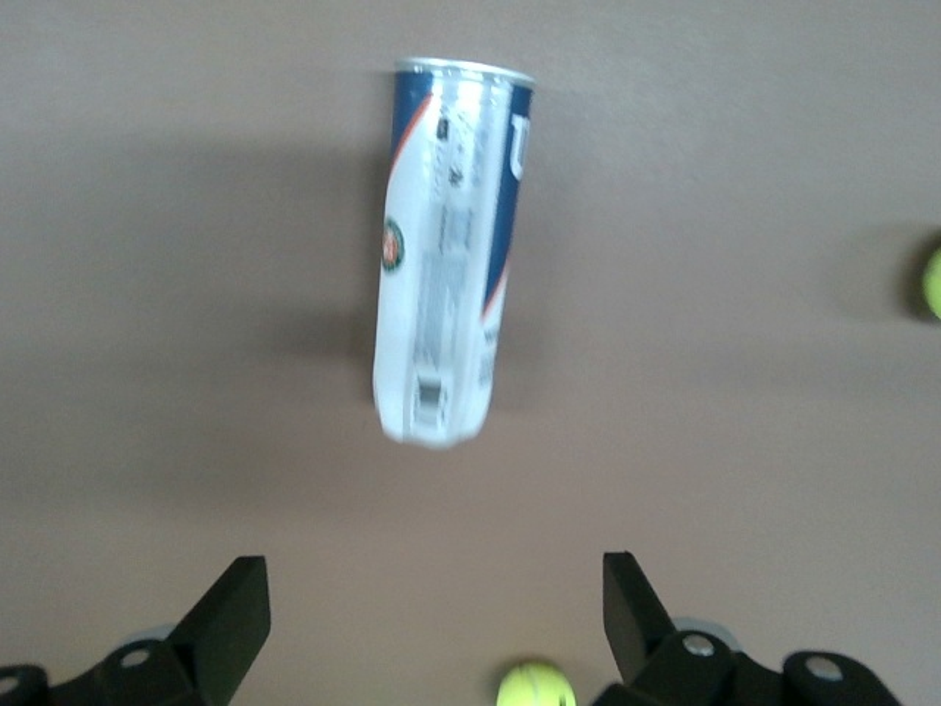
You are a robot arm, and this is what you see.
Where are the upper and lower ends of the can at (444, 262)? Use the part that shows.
(466, 61) and (423, 446)

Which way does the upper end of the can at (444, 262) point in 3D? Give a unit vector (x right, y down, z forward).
[0.13, -0.93, -0.35]

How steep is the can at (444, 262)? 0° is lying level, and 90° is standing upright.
1 degree.

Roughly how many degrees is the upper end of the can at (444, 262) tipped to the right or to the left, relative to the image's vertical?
To the right by 6 degrees.

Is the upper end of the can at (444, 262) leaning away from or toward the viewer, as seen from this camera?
Toward the viewer.

